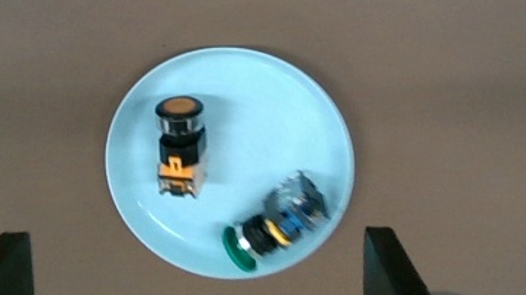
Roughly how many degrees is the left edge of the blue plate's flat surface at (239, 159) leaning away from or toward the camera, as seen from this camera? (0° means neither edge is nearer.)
Away by 4°
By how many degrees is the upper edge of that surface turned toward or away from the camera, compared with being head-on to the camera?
Toward by 24°
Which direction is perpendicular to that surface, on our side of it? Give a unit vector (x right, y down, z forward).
x=-0.02, y=0.39, z=-0.92
